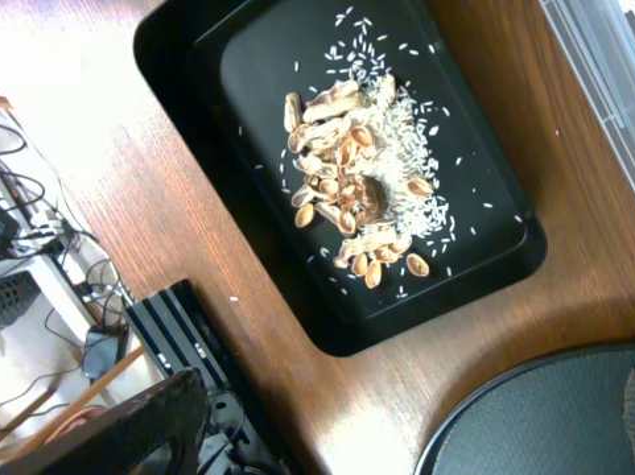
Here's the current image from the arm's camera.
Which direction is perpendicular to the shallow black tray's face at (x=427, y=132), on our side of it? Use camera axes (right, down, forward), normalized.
(-0.38, 0.27, -0.89)

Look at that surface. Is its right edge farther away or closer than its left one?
closer

